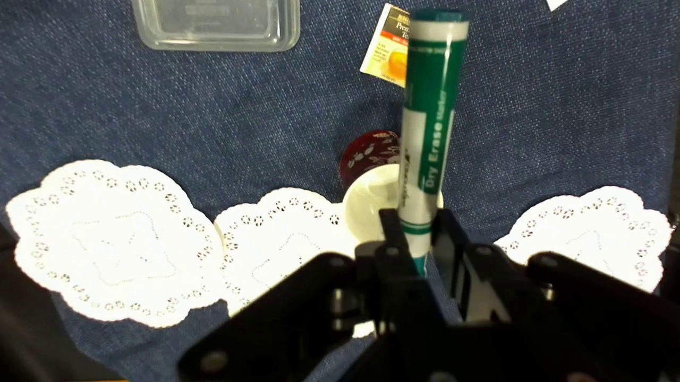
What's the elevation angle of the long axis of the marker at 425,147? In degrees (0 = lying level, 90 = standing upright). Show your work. Ends: upper 440,9; lower 411,273
Axis, lower to upper (right, down, forward): [-0.04, -0.80, -0.60]
Up: [0.04, 0.48, -0.88]
Result: 8 degrees.
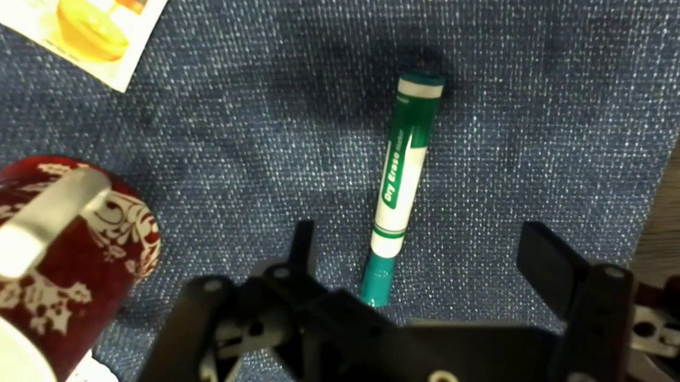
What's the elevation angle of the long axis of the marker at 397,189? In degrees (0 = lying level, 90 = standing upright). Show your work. Ends: upper 424,71; lower 372,305
Axis, lower to upper (right, down, forward): [0.11, -0.85, -0.51]
Up: [0.02, 0.47, -0.88]
Result: 3 degrees.
